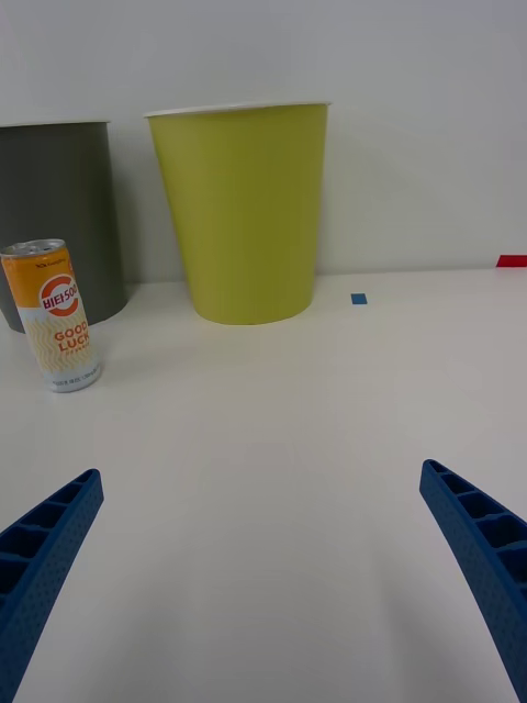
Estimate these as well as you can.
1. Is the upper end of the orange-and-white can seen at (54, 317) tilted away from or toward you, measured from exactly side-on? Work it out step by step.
Ends: upper (30, 241); lower (77, 389)
Axis, lower to upper (right, down, forward): x=-0.06, y=-0.88, z=-0.48
Result: toward
